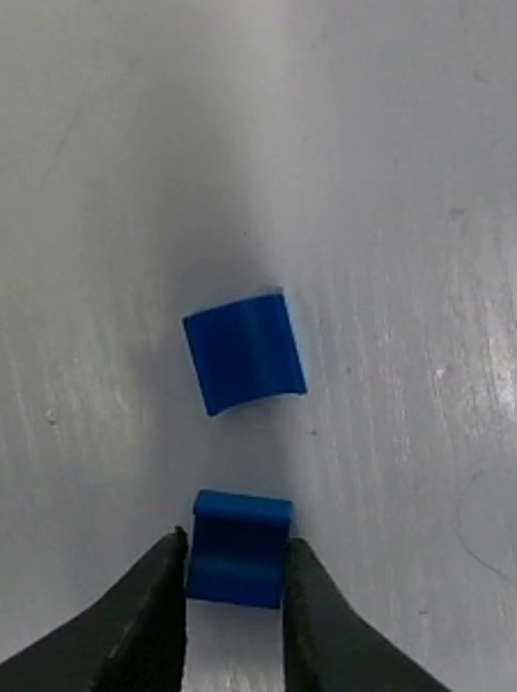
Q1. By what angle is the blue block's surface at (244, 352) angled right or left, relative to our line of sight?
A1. 4 degrees left

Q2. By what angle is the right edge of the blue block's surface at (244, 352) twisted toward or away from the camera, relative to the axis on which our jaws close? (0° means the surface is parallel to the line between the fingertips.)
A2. 2 degrees toward the camera

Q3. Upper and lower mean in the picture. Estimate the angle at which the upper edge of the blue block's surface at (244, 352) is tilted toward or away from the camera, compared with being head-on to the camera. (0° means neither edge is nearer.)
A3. 7 degrees toward the camera

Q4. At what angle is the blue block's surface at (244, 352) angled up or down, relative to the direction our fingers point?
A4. 37 degrees up

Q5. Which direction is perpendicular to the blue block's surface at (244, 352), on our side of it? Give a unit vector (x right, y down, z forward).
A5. (-0.05, 0.12, -0.99)

